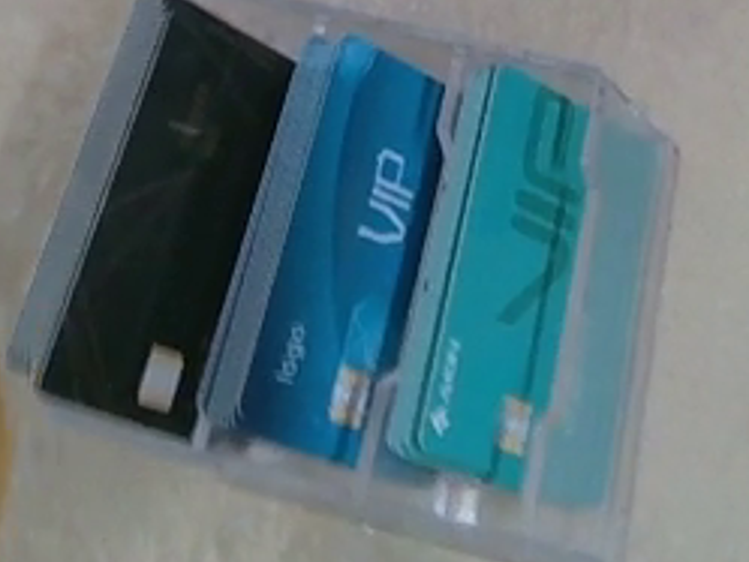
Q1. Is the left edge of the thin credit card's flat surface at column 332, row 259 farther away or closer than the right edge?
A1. closer

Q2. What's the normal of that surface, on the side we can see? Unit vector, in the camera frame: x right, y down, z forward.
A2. [0.55, -0.03, -0.83]

